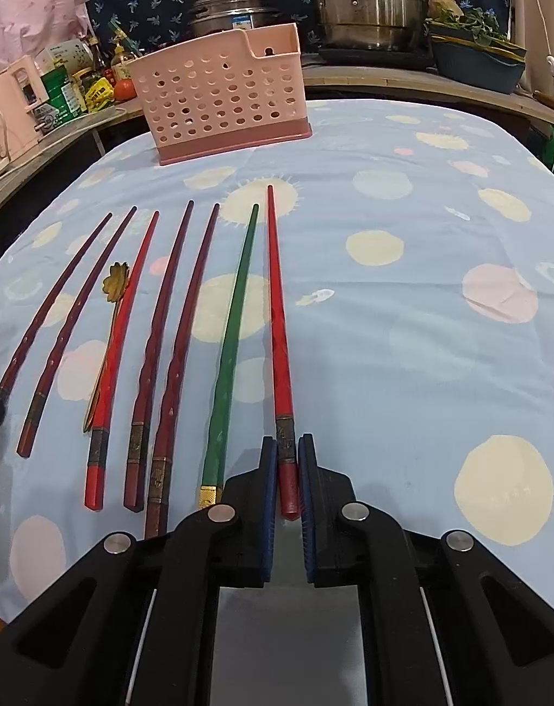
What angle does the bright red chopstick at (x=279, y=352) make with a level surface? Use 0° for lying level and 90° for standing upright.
1 degree
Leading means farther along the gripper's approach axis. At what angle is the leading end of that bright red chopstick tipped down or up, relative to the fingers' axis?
Up by 41 degrees
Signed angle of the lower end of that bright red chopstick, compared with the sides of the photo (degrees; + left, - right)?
-4
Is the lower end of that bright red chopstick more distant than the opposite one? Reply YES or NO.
NO
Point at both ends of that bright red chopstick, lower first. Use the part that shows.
(x=291, y=520) and (x=269, y=184)
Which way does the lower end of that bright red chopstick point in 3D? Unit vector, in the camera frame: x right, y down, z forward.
[0.05, 0.81, -0.59]
